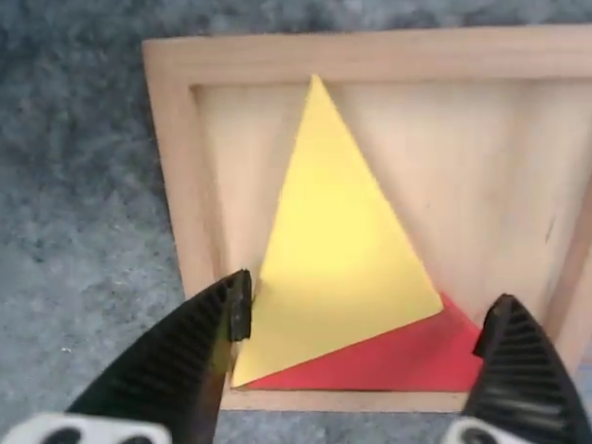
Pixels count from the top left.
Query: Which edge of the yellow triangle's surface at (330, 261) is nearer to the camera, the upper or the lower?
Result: the upper edge
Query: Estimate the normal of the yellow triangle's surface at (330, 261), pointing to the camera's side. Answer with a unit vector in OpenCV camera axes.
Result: (-0.07, 0.45, -0.89)
